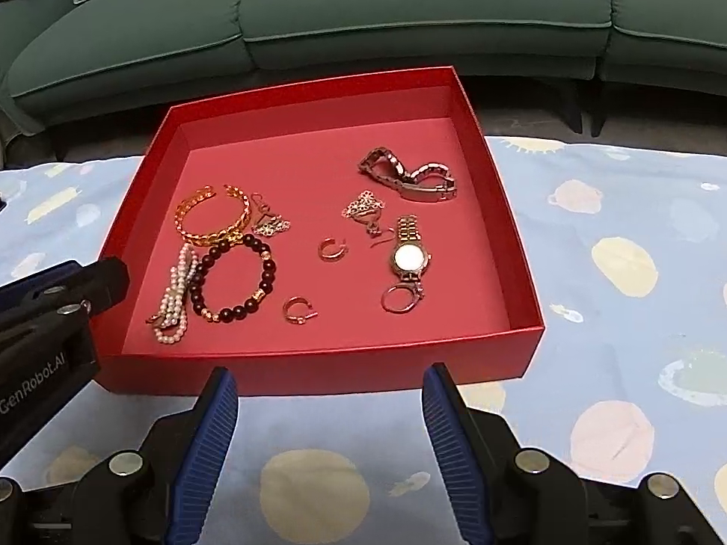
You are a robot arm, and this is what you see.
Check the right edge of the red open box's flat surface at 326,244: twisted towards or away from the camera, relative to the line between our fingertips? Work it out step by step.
Normal (right, down, forward): (-0.11, -0.61, -0.79)
Line between the fingertips: (1.00, 0.00, 0.08)
Result: Towards

